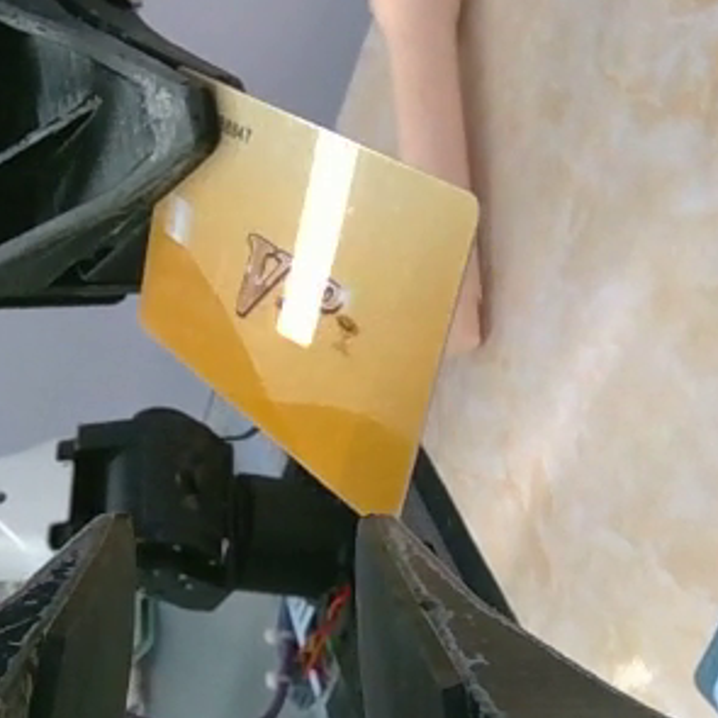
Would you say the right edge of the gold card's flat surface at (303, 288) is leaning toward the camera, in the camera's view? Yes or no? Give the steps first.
Normal (right, down, forward): (-0.76, 0.02, -0.65)
Result: Yes

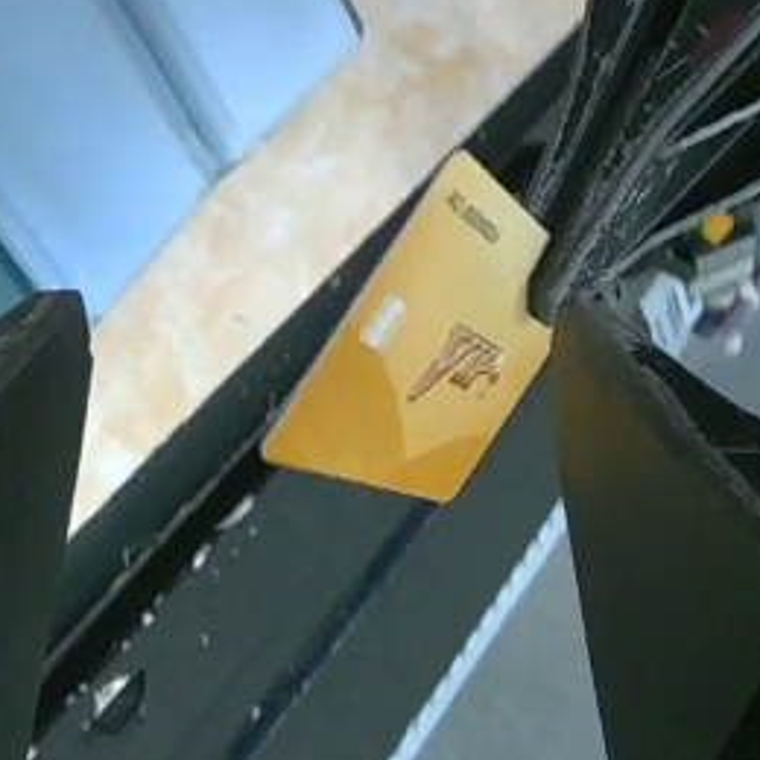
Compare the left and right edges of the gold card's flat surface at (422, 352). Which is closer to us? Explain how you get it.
Normal (right, down, forward): (0.76, 0.48, -0.45)
Result: Left

